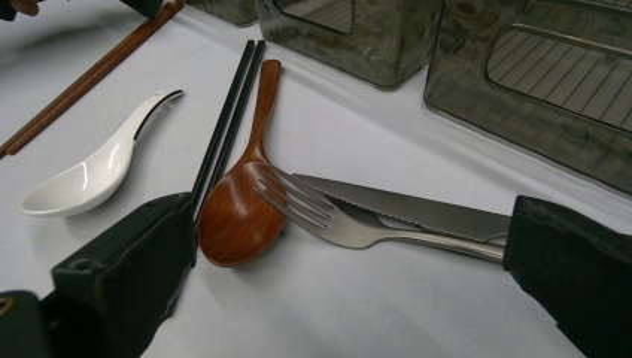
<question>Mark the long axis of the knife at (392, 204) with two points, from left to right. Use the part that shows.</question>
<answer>(293, 178) and (507, 235)</answer>
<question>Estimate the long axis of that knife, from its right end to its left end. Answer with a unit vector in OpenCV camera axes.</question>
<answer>(-0.92, -0.24, 0.31)</answer>
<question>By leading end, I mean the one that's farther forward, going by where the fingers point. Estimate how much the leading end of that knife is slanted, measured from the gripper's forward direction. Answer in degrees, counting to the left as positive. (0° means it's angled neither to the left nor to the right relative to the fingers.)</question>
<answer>68</answer>
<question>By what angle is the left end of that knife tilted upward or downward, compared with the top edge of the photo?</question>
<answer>15° up.</answer>
